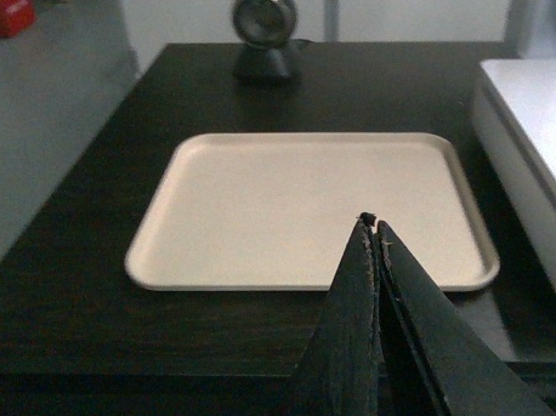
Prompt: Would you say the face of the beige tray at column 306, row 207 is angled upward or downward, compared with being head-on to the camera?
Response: Upward.

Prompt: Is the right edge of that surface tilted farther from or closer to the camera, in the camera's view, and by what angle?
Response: 4° closer to the camera.

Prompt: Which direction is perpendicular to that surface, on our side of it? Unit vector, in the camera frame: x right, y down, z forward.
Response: [-0.08, -0.77, -0.64]

